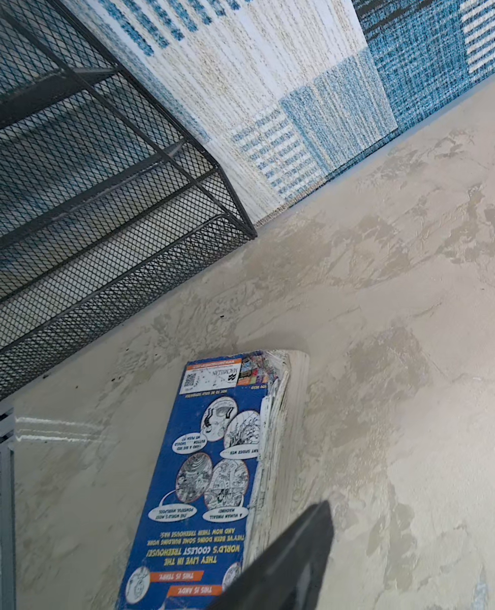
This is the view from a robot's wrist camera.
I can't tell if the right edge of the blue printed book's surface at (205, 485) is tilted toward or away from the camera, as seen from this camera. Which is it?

toward the camera

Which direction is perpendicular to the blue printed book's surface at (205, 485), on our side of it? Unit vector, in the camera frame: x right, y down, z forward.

x=-0.65, y=-0.41, z=-0.65

